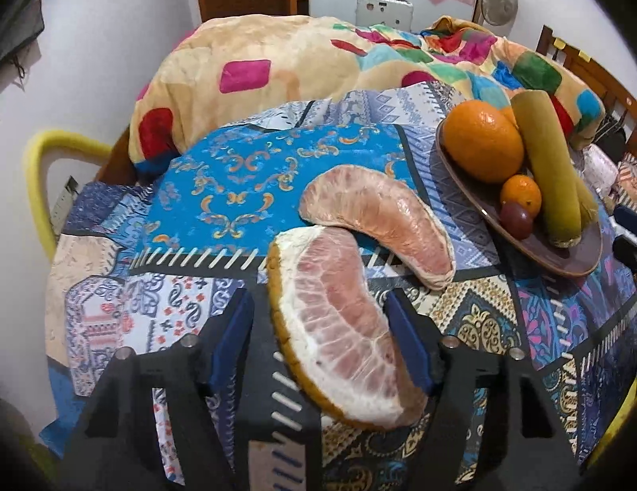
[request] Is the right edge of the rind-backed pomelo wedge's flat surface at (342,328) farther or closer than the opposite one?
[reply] farther
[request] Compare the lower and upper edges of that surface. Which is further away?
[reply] upper
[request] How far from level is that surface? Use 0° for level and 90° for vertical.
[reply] 13°
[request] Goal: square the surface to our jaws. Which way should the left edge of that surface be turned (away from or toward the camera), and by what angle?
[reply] turn it 9° away from the camera
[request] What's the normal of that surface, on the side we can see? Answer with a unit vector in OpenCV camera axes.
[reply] (0.17, -0.61, -0.77)
